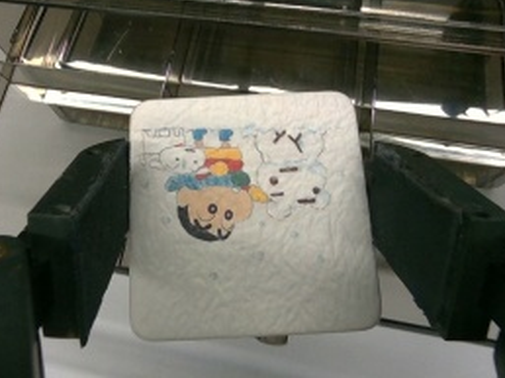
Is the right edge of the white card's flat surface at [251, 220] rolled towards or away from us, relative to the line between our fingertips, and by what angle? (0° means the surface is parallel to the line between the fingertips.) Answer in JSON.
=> {"direction": "towards", "degrees": 2}
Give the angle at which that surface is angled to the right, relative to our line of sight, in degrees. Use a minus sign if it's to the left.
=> 4
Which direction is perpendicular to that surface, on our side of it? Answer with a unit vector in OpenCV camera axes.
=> (0.06, -0.14, -0.99)
